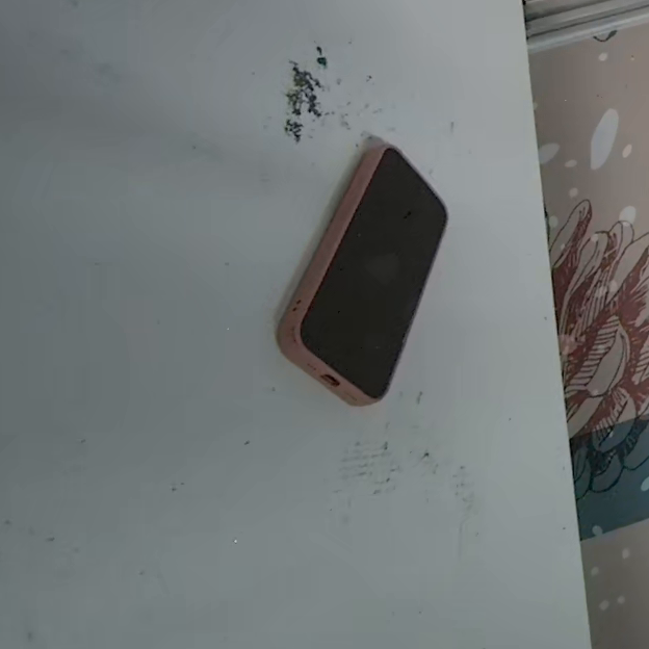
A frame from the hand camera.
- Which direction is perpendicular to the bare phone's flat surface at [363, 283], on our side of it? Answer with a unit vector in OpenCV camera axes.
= [0.78, -0.19, -0.60]
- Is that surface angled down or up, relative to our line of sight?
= up
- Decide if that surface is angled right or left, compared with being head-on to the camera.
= right
